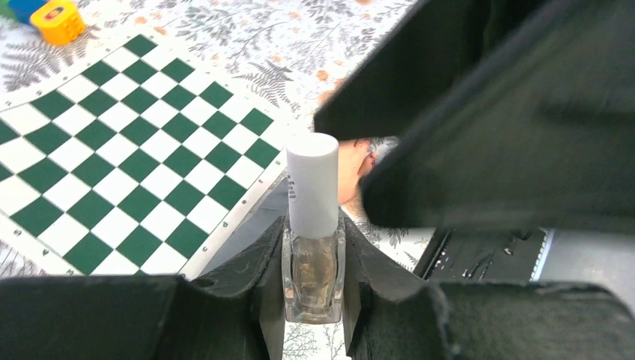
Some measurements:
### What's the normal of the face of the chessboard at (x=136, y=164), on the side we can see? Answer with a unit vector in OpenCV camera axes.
x=0.18, y=-0.44, z=-0.88

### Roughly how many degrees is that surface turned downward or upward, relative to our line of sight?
30° upward

